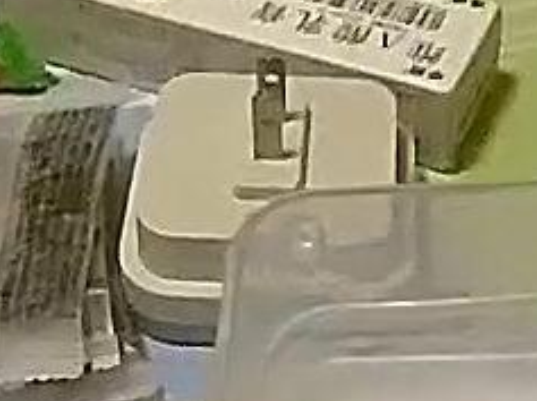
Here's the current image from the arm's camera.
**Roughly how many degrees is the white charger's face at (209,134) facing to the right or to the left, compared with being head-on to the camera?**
2° to the left

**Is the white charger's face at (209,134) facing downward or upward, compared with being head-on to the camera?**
upward

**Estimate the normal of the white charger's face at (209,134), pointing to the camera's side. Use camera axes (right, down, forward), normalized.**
x=0.00, y=-0.71, z=-0.71

